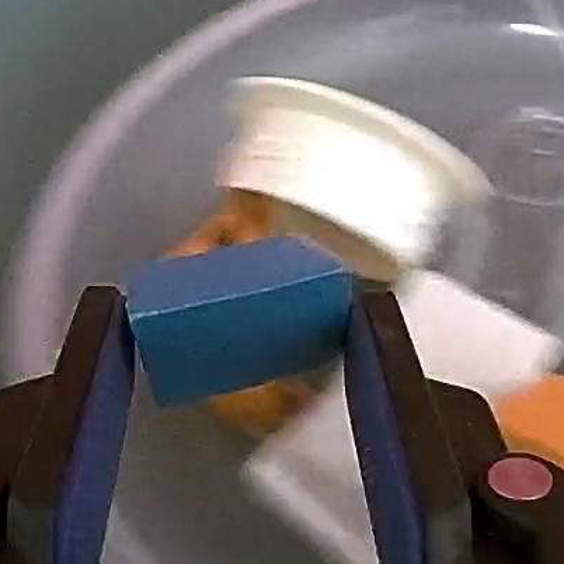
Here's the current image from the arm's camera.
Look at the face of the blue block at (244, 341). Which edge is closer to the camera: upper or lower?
upper
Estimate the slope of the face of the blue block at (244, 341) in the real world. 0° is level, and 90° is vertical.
79 degrees
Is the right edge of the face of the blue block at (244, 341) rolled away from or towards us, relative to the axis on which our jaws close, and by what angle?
8 degrees away
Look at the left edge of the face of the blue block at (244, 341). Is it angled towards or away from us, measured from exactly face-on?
towards
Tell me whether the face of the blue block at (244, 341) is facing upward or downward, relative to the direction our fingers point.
down
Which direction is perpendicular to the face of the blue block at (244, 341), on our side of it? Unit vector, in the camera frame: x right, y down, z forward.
(0.19, 0.61, -0.77)
